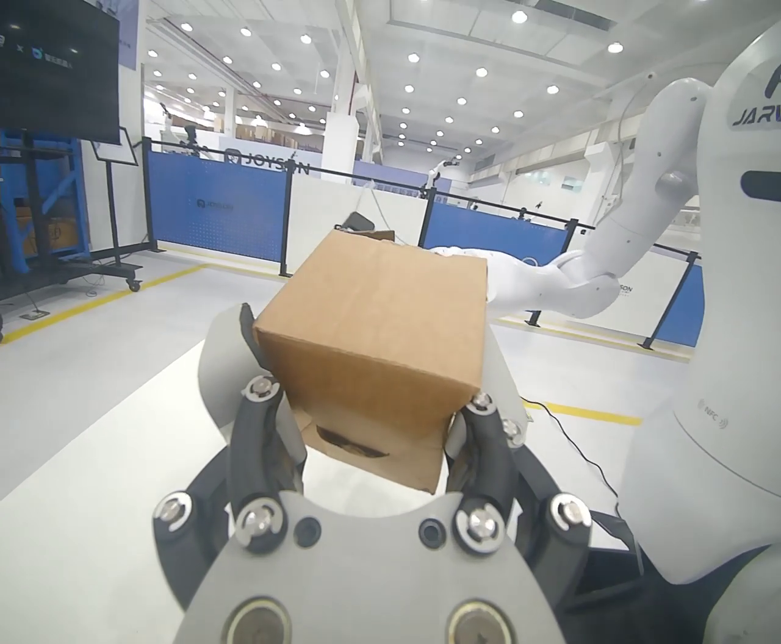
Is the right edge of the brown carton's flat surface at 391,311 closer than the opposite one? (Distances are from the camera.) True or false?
False
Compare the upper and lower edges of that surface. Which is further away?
The upper edge
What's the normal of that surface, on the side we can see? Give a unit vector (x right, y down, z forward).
[0.11, -0.68, -0.72]
